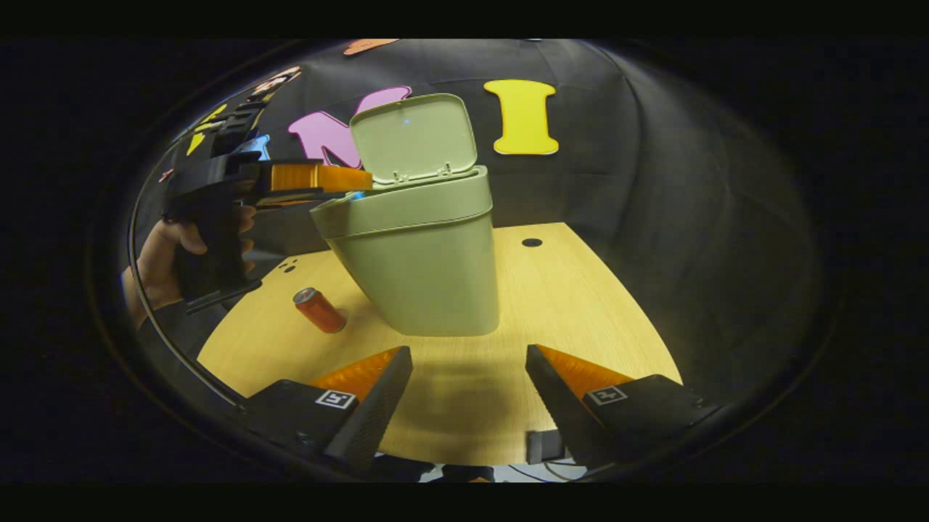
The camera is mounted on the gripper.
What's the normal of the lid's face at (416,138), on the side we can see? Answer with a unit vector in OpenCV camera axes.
x=-0.05, y=0.60, z=-0.80

